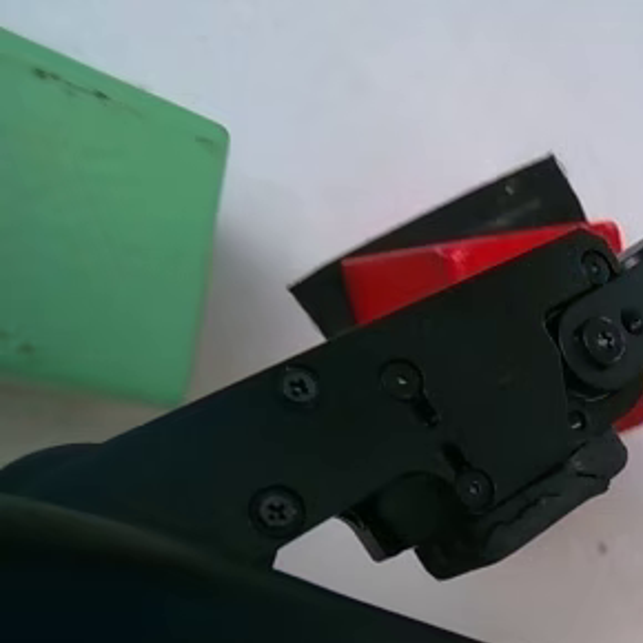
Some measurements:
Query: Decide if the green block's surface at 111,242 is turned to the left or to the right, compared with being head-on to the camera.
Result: Right.
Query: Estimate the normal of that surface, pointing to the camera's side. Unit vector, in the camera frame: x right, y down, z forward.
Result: [0.44, 0.01, -0.90]
